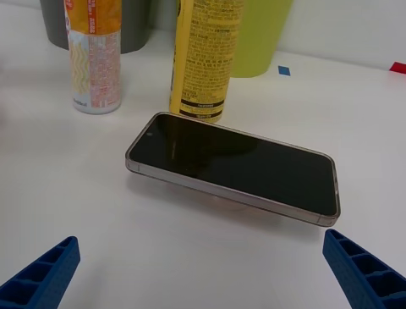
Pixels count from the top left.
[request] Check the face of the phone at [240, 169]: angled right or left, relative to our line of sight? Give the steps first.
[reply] Normal (right, down, forward): x=0.15, y=-0.78, z=-0.60
Result: Right
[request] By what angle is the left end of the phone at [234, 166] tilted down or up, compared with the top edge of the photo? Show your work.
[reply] Ends: left [132, 134]; right [343, 199]
Result: Up by 17 degrees
